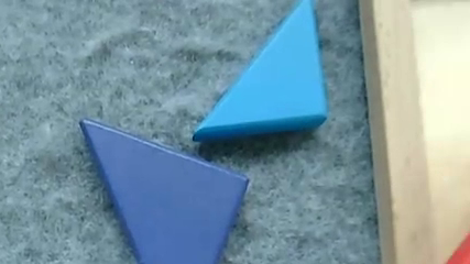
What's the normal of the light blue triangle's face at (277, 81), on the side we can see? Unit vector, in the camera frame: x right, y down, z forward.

[0.13, -0.33, -0.94]

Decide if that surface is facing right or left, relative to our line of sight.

Right.

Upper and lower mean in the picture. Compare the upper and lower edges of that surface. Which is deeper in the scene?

The upper edge.

